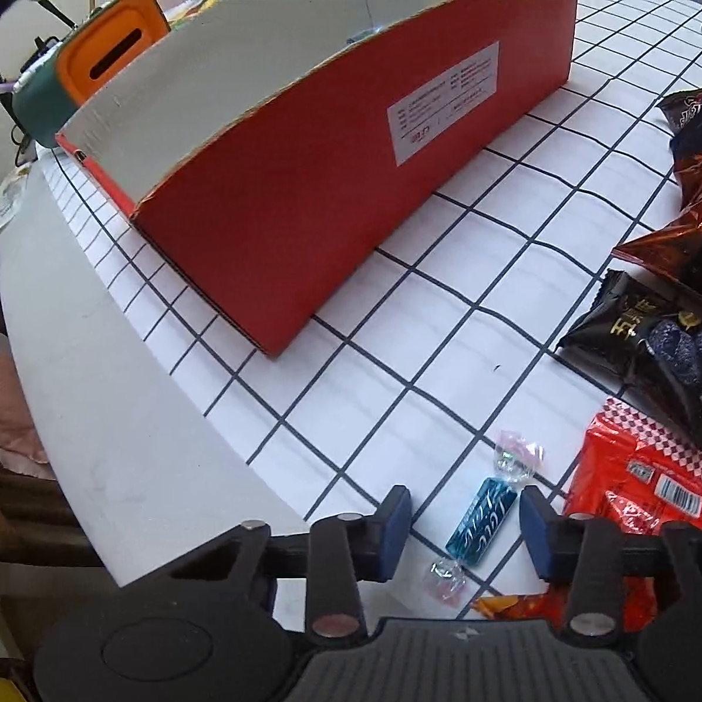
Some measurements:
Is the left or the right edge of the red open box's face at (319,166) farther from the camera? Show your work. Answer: Normal (right, down, forward): [0.70, 0.56, -0.44]
Result: the right edge
